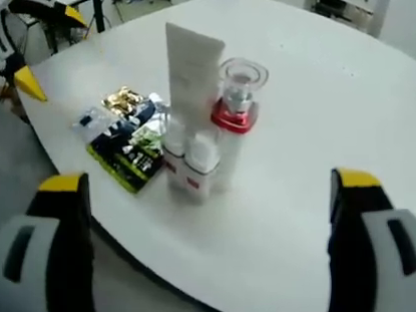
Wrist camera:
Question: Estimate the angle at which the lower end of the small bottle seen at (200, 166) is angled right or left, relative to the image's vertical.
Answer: left by 7 deg

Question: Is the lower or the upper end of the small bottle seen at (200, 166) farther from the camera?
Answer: lower

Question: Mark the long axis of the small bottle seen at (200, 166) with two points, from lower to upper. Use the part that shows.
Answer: (196, 200) and (205, 132)

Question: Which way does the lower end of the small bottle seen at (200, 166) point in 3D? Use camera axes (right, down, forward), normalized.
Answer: (-0.10, 0.65, 0.75)

